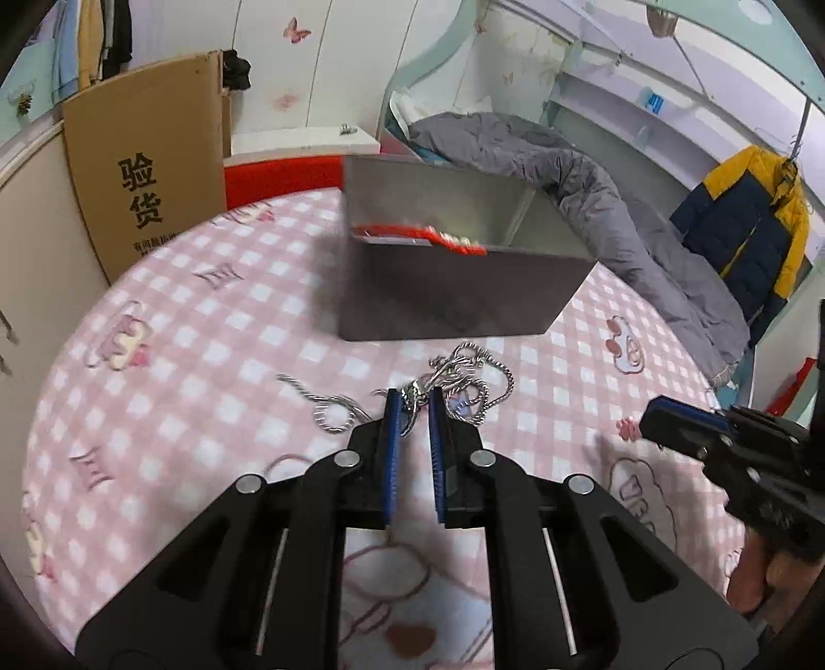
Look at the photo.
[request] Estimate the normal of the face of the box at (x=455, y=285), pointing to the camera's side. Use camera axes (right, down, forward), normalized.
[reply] x=0.19, y=0.80, z=-0.57
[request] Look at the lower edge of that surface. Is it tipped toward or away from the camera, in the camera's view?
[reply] away from the camera
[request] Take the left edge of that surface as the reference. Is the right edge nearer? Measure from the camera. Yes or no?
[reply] no
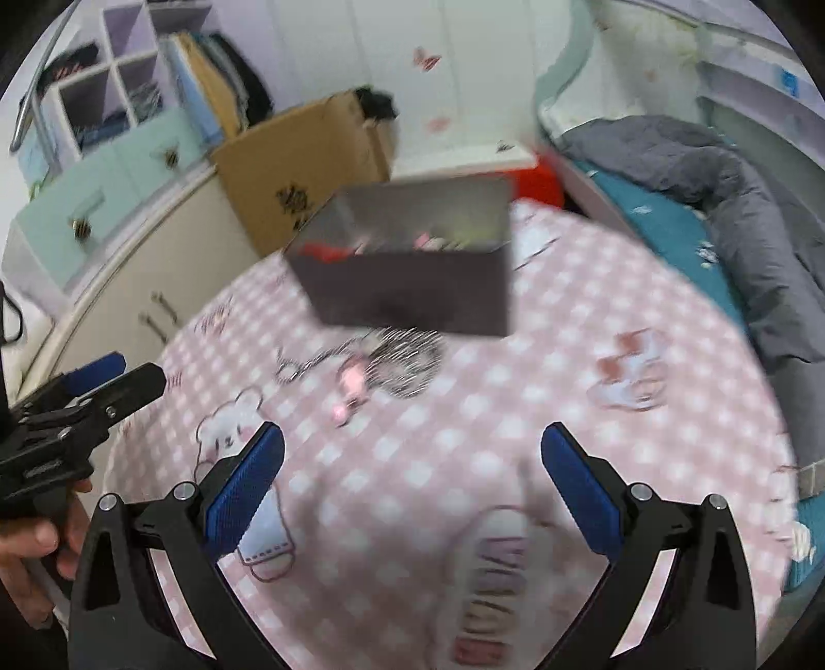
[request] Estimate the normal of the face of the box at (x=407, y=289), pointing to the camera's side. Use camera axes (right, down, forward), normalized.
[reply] x=-0.26, y=0.77, z=-0.58
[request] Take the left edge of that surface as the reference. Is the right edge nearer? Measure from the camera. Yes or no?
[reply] yes
